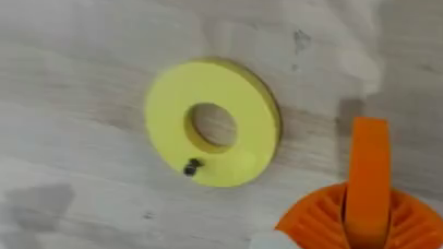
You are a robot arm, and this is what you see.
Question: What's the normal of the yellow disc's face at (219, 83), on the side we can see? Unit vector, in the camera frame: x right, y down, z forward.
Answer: [-0.32, 0.38, -0.87]

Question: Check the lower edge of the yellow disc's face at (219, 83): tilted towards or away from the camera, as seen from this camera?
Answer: away from the camera

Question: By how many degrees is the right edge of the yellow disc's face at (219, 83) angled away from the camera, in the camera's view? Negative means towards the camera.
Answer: -20

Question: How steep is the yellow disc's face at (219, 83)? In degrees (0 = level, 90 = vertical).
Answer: 1 degree

